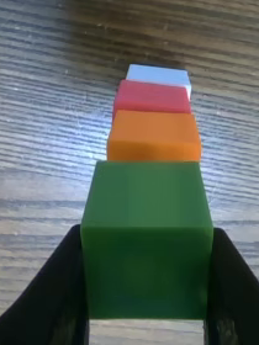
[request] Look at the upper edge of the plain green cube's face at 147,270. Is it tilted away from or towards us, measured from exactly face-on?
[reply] towards
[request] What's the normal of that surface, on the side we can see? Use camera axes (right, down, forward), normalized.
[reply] x=-0.02, y=0.35, z=-0.94
